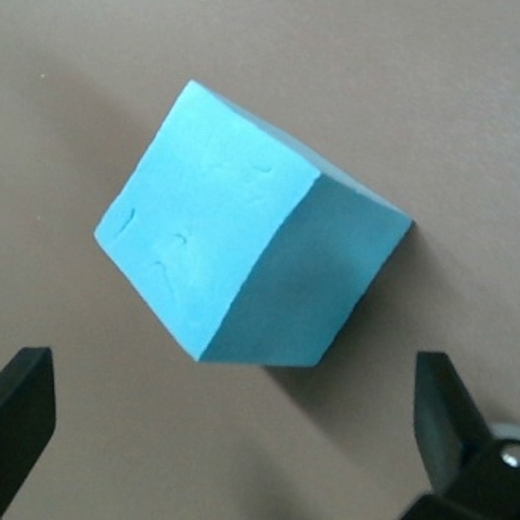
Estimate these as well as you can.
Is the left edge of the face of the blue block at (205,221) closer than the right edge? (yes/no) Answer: no
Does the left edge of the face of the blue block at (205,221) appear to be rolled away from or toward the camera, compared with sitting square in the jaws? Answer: away from the camera
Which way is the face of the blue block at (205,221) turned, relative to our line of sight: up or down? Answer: up
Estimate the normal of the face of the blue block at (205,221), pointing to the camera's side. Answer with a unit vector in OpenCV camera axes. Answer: [-0.57, -0.16, -0.80]
